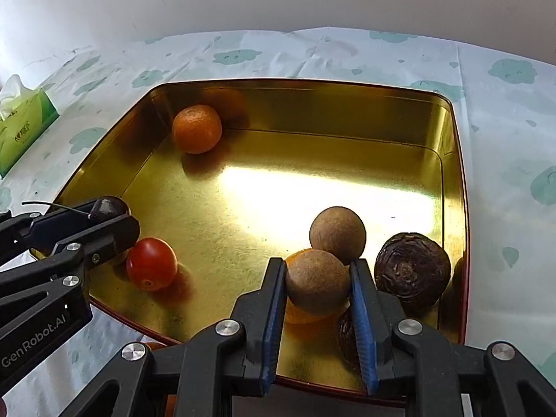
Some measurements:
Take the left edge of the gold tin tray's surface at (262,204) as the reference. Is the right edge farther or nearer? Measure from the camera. Nearer.
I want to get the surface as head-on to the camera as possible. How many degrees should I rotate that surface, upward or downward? Turn it 39 degrees down.
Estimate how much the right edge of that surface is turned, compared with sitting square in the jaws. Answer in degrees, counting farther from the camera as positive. -5
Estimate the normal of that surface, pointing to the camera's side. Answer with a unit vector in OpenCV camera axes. (-0.18, -0.60, -0.78)
